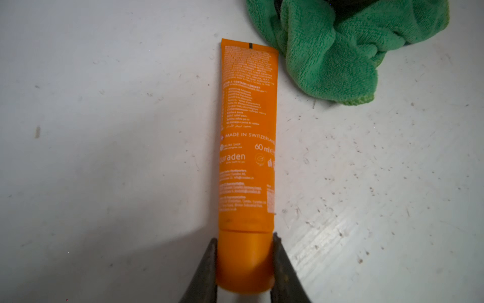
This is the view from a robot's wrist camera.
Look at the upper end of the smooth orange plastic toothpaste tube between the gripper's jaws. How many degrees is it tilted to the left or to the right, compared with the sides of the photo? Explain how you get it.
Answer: Ends: upper (246,38); lower (249,293)
Result: 0°.
